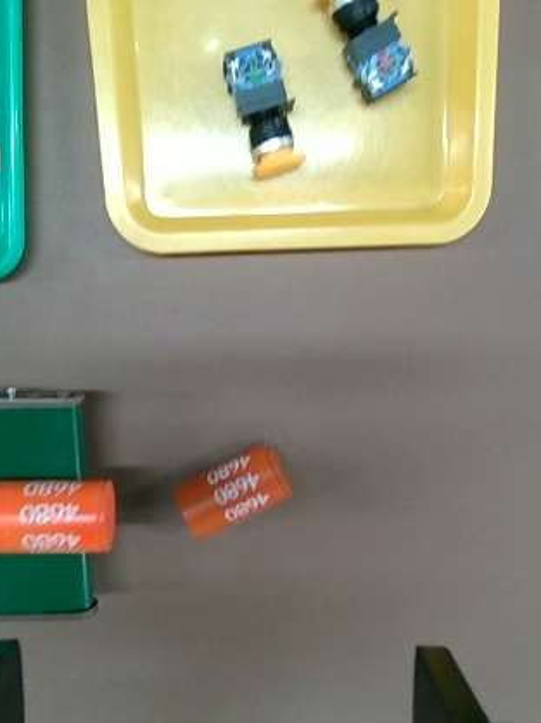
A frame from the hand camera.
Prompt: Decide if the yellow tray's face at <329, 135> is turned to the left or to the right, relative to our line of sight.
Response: right

